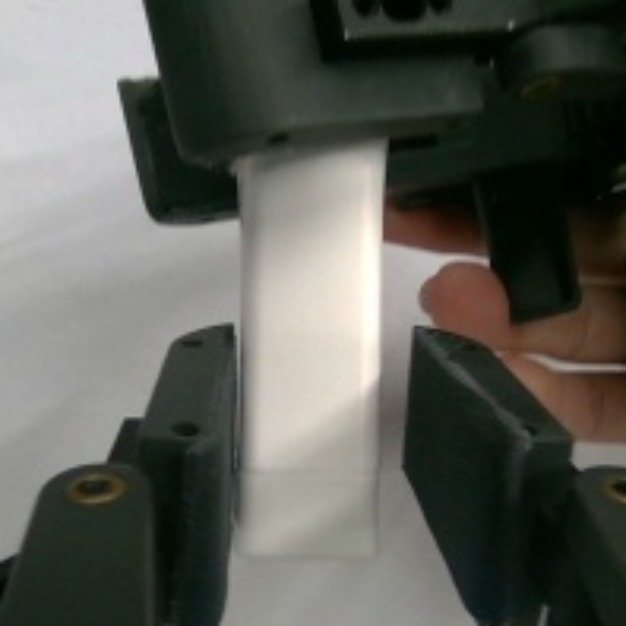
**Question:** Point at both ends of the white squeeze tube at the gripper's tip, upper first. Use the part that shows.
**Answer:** <309, 140> and <306, 556>

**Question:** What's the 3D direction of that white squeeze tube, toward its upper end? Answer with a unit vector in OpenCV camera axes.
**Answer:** (0.00, -1.00, -0.02)

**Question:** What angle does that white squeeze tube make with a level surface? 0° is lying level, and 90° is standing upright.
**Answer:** 40°.

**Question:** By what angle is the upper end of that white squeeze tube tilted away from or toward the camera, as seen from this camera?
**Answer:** Toward by 5°.

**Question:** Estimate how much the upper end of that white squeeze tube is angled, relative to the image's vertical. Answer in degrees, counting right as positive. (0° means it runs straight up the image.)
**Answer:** 0

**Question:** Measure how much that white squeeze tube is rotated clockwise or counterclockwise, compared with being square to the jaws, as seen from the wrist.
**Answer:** 0°.

